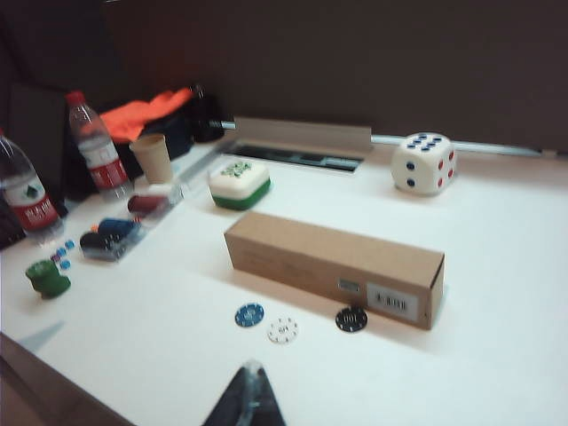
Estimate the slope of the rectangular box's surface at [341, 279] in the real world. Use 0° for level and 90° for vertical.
87°
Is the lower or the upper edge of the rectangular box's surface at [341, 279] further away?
the lower edge
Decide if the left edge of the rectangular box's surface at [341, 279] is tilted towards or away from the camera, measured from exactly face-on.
away from the camera
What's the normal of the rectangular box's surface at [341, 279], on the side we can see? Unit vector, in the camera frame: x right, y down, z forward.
(-0.53, 0.50, -0.68)
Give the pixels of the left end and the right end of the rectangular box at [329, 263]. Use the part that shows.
[225, 233] and [441, 296]
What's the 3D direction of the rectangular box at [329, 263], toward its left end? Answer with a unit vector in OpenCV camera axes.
(-0.83, -0.19, 0.53)
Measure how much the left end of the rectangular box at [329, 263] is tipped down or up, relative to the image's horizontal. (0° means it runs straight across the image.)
up by 16°
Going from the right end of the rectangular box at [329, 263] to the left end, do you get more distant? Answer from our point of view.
yes
